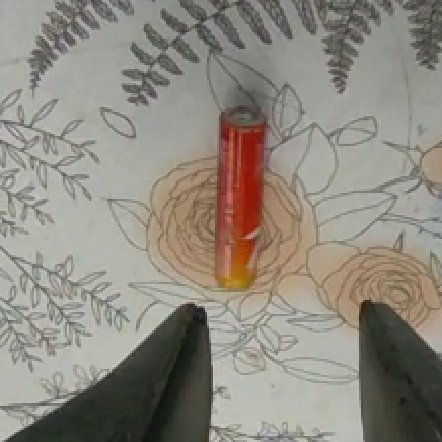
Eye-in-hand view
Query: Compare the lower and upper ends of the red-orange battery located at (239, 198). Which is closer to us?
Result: upper
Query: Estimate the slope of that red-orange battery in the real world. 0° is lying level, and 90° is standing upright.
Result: 1 deg
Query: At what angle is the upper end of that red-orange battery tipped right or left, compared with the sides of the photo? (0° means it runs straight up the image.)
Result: 5 deg right
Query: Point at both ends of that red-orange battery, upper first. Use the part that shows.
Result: (247, 108) and (231, 288)
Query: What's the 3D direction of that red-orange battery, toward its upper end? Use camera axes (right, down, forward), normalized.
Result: x=0.06, y=-0.84, z=-0.54
